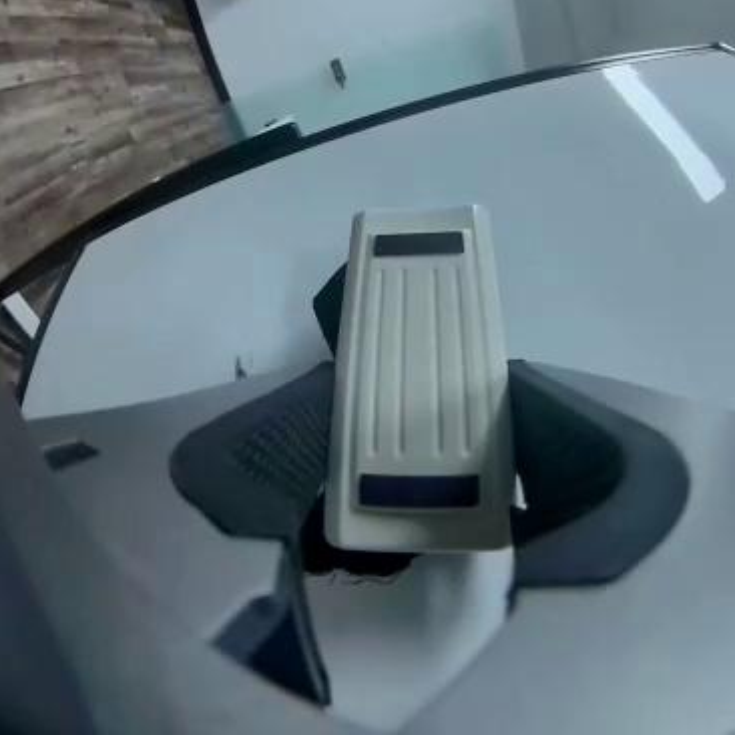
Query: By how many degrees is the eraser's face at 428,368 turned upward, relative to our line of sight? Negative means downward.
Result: 4
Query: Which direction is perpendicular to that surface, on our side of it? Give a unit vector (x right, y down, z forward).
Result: [-0.22, -0.09, -0.97]
